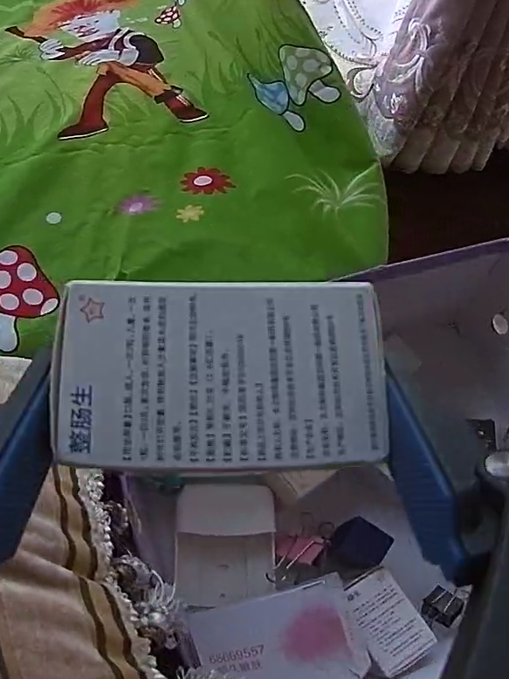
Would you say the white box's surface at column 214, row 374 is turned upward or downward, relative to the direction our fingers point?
Upward
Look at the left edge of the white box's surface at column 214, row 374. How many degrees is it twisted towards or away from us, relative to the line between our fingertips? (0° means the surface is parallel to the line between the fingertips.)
2° towards us
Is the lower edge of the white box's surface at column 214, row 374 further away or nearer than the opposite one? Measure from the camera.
Nearer
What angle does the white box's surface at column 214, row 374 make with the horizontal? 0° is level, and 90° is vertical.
13°
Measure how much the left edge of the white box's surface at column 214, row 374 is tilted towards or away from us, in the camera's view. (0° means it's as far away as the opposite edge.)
1° towards us
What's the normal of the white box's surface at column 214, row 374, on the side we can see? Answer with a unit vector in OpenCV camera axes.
[0.09, -0.28, -0.95]
